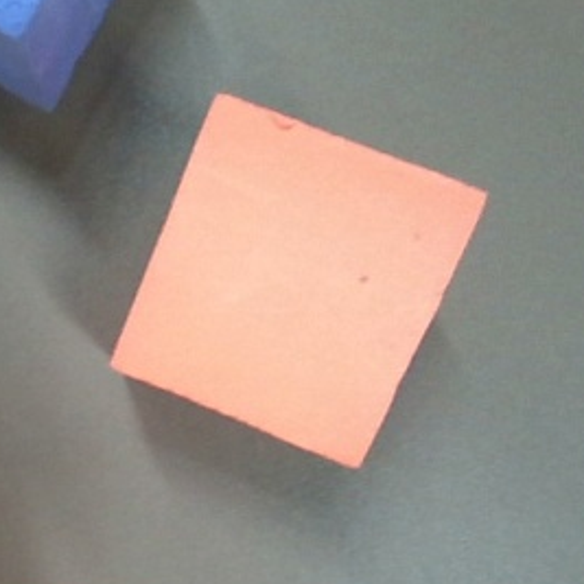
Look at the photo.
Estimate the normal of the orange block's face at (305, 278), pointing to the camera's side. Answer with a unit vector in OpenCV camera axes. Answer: (0.14, -0.08, -0.99)
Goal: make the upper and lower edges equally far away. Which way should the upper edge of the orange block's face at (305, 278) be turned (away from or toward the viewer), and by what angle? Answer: Turn it 5° toward the viewer.
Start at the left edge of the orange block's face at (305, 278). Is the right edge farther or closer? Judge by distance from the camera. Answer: Farther.
